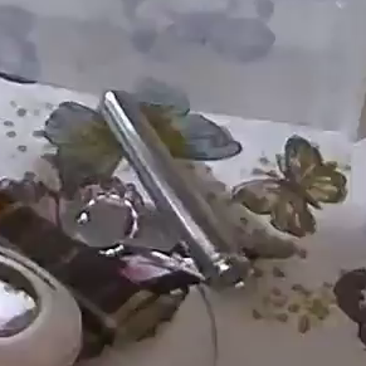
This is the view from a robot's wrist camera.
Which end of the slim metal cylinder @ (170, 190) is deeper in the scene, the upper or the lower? the upper end
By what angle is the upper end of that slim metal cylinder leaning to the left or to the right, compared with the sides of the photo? 34 deg to the left
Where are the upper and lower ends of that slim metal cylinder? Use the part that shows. (107, 91) and (237, 285)
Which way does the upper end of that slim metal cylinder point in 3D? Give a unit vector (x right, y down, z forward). (-0.43, -0.67, 0.61)
